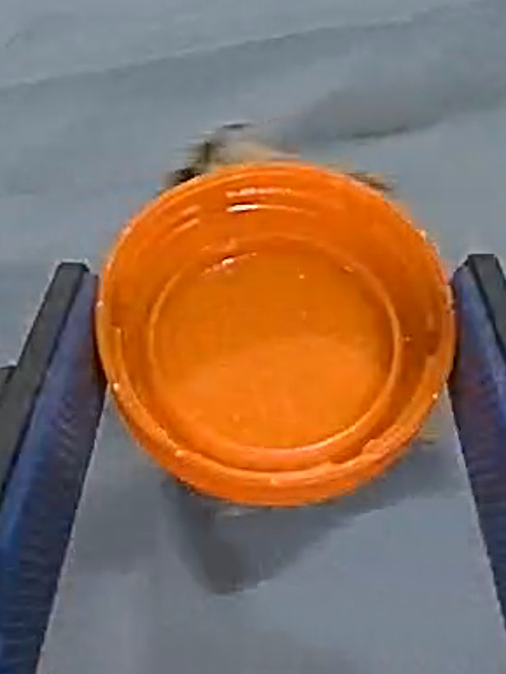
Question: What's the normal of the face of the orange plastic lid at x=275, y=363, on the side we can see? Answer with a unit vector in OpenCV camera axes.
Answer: x=-0.04, y=-0.28, z=-0.96

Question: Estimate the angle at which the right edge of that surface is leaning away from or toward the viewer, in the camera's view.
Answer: toward the viewer by 1°

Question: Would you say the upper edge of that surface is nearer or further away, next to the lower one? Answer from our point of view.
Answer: further away

